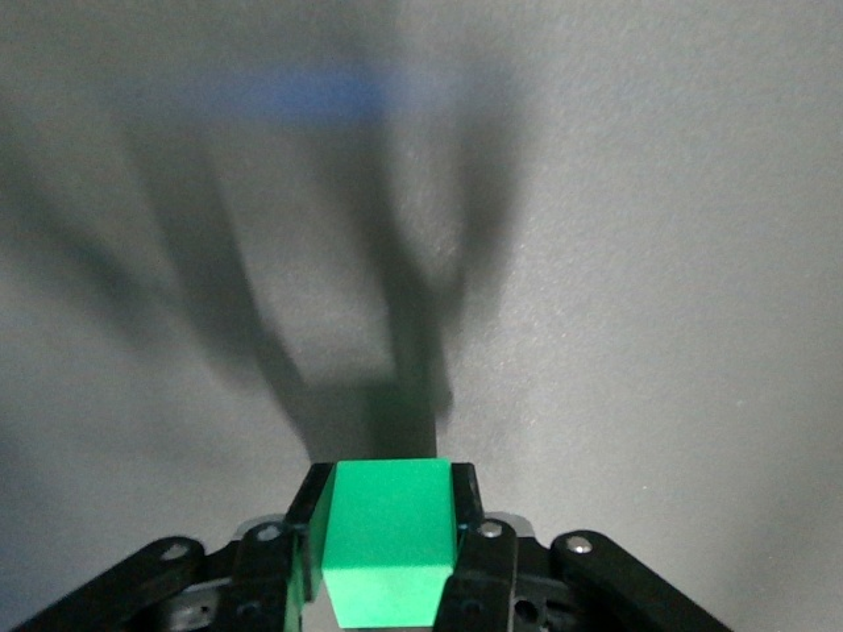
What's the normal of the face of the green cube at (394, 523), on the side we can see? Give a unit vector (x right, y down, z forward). x=-0.02, y=-0.80, z=-0.59
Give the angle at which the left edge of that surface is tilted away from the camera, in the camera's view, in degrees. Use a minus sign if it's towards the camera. 4
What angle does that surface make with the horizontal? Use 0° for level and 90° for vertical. 88°.
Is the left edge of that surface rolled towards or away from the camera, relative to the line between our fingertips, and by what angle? 0°.
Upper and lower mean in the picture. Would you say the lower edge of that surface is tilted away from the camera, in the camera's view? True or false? False.
